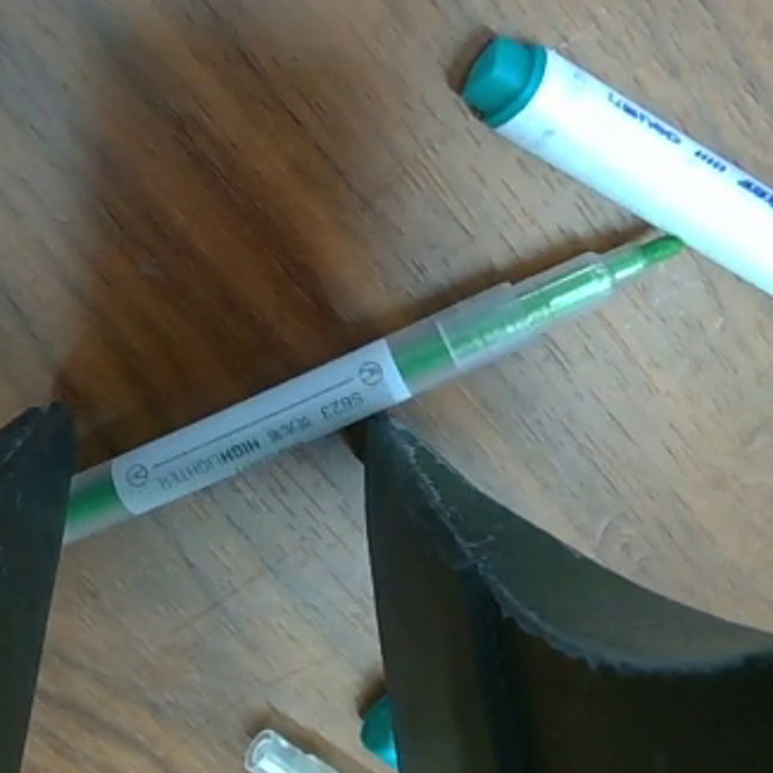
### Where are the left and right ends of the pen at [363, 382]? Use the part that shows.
[57, 518] and [679, 239]

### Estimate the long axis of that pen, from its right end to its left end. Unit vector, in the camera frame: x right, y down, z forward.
x=-0.91, y=0.41, z=0.05

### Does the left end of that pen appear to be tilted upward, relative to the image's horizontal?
no

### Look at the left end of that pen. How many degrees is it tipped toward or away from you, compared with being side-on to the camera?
5 degrees away from me

